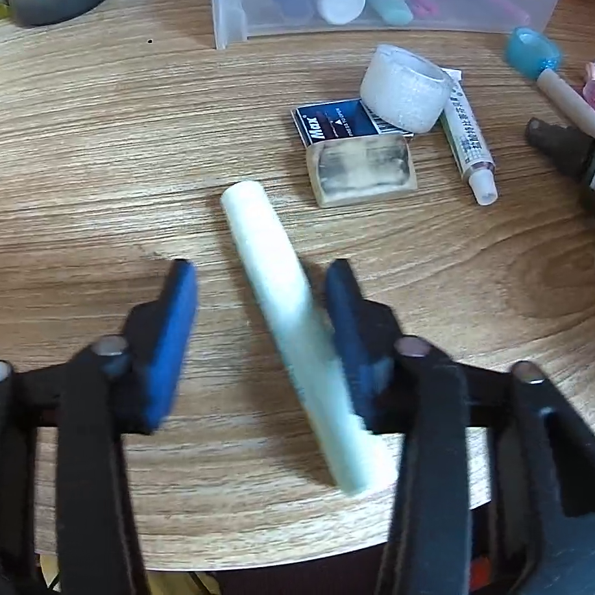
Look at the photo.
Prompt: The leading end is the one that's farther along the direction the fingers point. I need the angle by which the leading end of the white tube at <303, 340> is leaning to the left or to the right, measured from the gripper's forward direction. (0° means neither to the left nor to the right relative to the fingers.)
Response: 23° to the left

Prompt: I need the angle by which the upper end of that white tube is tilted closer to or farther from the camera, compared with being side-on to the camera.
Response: 14° farther from the camera

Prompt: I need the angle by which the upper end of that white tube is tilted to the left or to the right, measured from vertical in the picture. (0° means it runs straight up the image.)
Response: 22° to the left

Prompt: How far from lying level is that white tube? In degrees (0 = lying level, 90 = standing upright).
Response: 0°

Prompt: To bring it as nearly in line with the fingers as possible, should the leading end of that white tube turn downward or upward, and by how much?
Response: turn it 35° downward

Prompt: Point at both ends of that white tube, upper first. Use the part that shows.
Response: <239, 182> and <368, 494>

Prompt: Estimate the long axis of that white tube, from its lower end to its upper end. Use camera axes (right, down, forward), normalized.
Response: x=-0.37, y=-0.88, z=0.31

